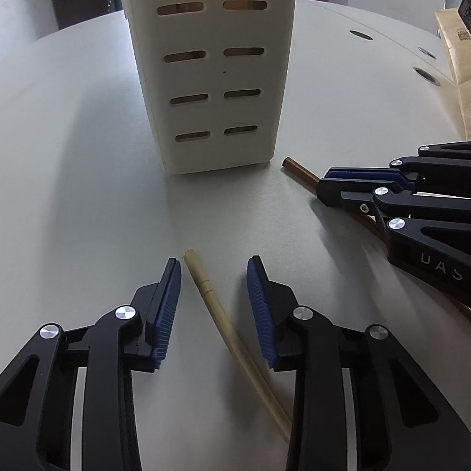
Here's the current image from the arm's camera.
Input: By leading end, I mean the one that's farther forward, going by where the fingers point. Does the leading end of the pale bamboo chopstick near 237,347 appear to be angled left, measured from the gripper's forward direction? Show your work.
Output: Ends: upper 184,251; lower 294,438
Axis, lower to upper (right, down, forward): [-0.50, -0.79, 0.36]
Fingers: [-0.10, -0.38, 0.92]
Result: yep
